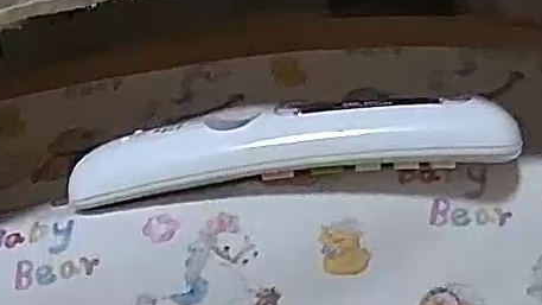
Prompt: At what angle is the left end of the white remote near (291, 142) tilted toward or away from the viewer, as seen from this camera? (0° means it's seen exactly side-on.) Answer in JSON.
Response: {"direction": "away", "degrees": 4}

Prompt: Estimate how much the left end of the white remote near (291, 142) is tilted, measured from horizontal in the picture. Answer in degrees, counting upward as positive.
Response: -6

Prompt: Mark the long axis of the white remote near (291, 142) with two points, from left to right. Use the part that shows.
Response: (64, 182) and (521, 134)

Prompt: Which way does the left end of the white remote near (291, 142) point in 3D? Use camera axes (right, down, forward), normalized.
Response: [-0.99, 0.13, 0.10]

